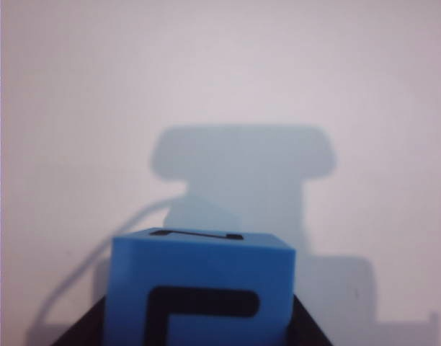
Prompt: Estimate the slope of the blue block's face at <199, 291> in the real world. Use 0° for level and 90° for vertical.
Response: 3 degrees

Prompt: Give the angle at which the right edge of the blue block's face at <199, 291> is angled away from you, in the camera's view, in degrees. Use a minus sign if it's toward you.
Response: -4

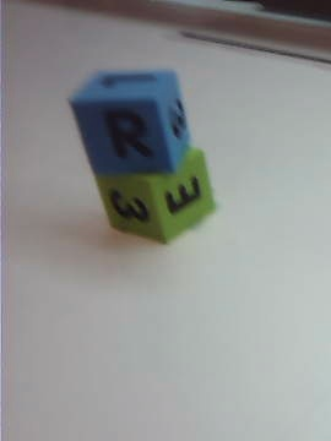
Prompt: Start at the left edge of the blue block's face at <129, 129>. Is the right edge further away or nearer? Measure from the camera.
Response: nearer

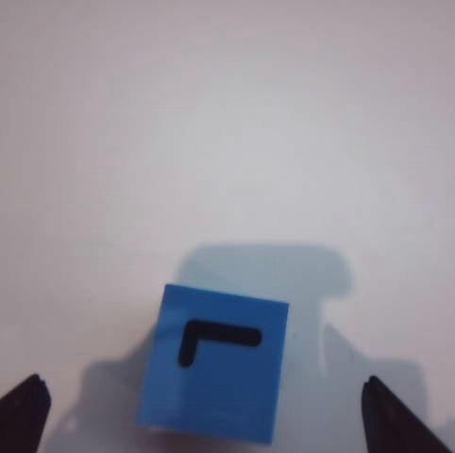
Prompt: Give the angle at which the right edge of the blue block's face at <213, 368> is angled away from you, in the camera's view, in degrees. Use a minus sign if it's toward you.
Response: -3

